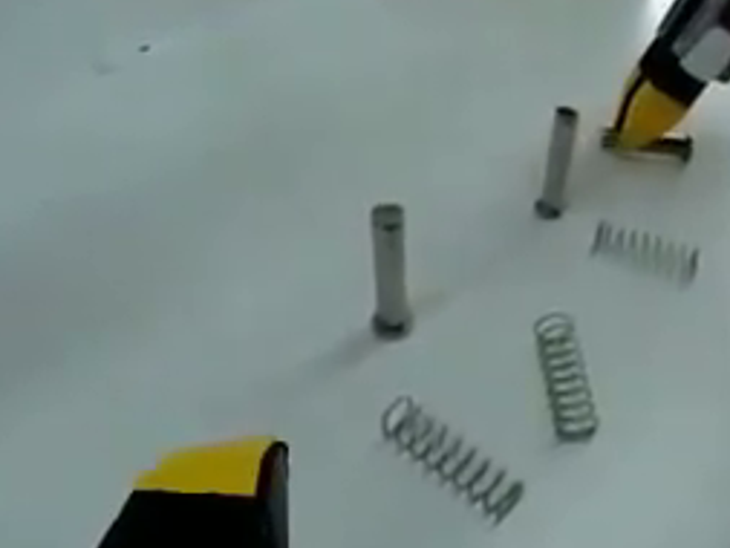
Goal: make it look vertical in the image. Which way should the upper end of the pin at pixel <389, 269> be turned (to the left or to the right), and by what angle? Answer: turn it right by 4 degrees
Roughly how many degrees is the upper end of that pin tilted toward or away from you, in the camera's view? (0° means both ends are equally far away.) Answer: toward by 45 degrees
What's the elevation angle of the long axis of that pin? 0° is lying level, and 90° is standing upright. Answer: 88 degrees
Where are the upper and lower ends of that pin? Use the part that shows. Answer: <386, 203> and <394, 336>
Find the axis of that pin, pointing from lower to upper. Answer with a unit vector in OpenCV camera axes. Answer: (-0.07, -0.70, -0.71)
